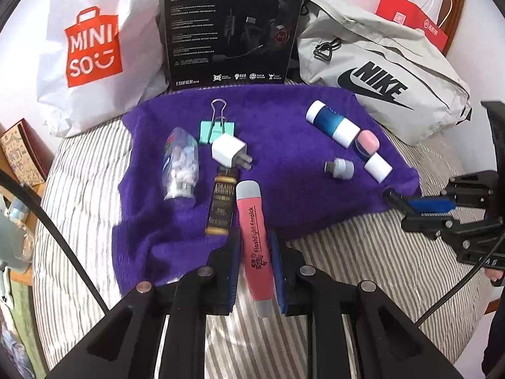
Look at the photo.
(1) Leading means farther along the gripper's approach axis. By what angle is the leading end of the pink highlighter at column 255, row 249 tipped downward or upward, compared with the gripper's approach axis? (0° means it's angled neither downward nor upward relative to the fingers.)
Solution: upward by 51 degrees
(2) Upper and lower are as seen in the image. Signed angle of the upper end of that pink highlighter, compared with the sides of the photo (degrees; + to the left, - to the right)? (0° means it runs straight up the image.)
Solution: 8
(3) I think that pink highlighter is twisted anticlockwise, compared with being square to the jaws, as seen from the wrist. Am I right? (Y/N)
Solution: Y
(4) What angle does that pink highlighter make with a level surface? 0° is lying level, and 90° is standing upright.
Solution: 7 degrees
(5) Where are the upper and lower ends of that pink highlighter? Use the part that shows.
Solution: column 246, row 180 and column 266, row 317
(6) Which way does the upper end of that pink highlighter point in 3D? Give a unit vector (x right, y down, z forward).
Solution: x=-0.14, y=-0.92, z=0.37
